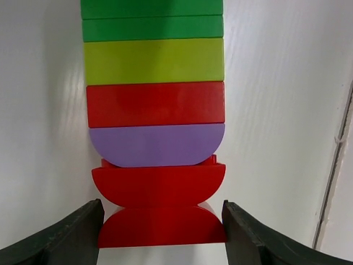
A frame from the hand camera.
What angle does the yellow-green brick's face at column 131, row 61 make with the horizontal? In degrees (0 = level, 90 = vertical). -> 20°
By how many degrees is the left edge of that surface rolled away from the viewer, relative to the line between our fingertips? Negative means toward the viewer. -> 0
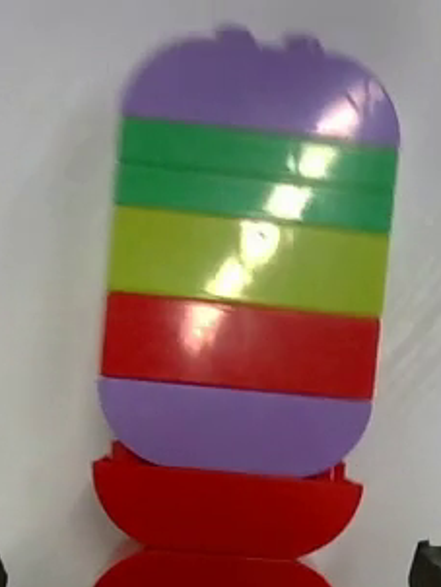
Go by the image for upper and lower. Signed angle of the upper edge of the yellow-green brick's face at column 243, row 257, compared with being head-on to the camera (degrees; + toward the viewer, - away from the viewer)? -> -10
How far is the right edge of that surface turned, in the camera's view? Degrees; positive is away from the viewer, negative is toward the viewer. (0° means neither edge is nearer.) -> 4
